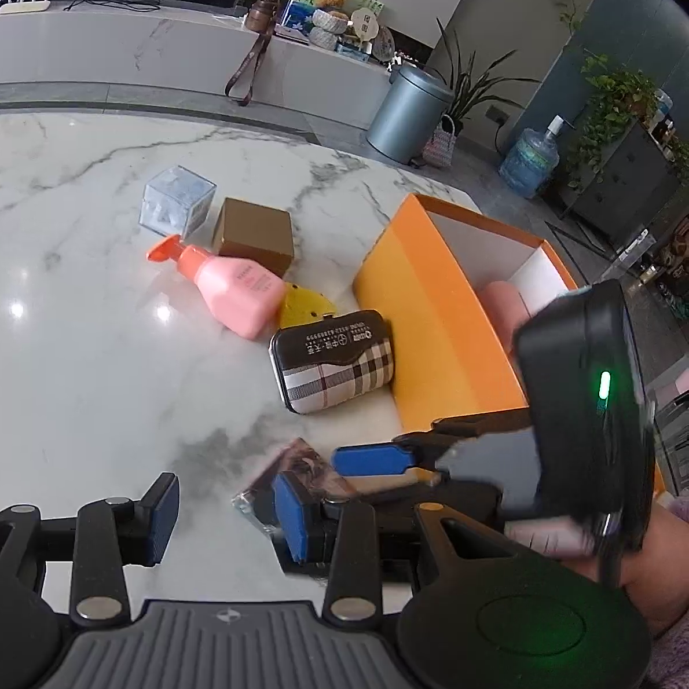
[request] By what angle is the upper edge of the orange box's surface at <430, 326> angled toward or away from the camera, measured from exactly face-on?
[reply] 4 degrees away from the camera
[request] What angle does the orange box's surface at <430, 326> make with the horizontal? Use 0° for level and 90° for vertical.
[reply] 90 degrees
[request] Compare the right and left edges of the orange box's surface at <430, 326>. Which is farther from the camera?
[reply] The left edge
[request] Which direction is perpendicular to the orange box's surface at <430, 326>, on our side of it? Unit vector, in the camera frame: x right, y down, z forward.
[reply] x=-0.84, y=-0.03, z=-0.54
